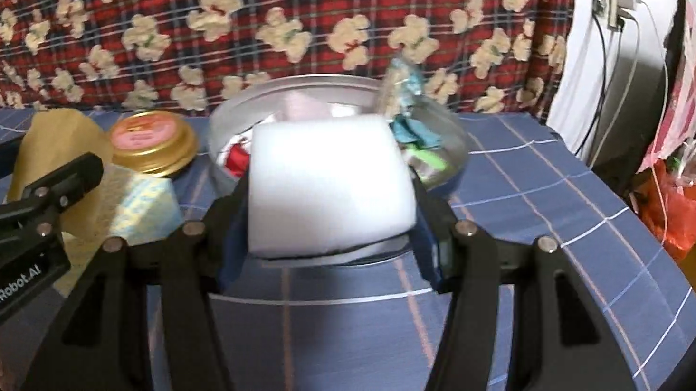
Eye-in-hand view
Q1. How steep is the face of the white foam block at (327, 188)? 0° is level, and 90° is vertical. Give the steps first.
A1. Normal (right, down, forward): x=0.06, y=-0.46, z=-0.89
Up: x=0.09, y=-0.73, z=-0.68
Result: 20°.

